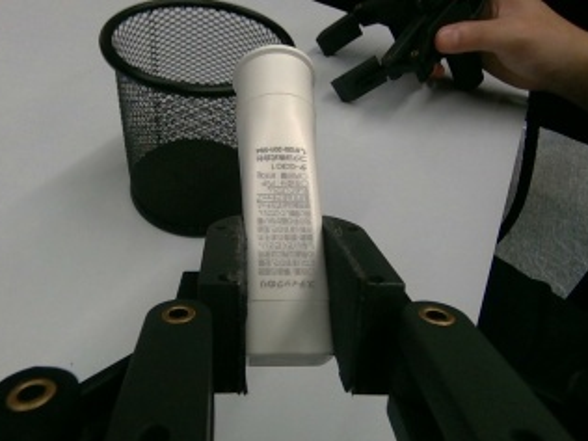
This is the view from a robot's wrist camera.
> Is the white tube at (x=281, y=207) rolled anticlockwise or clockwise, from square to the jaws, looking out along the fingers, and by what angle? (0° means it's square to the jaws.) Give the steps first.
Ends: upper (x=268, y=45); lower (x=293, y=364)
Axis, lower to upper (right, down, forward): (-0.08, -0.93, 0.36)
Fingers: (-0.11, -0.31, 0.94)
Result: Anticlockwise by 4°
